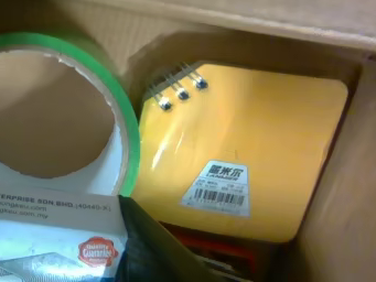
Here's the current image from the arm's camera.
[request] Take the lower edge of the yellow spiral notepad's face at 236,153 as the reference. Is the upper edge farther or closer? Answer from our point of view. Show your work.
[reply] Normal (right, down, forward): (0.23, 0.40, -0.89)
Result: closer
